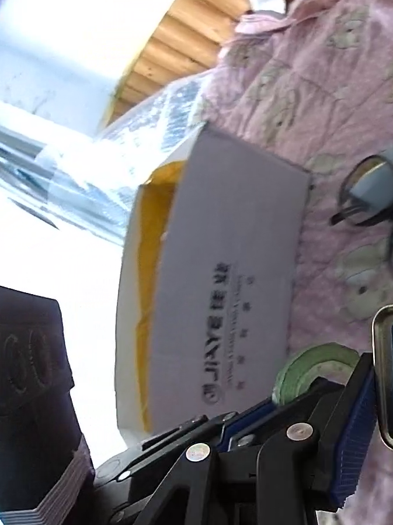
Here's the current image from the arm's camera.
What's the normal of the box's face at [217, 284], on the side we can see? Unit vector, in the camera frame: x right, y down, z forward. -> [0.37, -0.02, -0.93]
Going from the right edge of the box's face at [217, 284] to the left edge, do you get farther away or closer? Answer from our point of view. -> Closer.
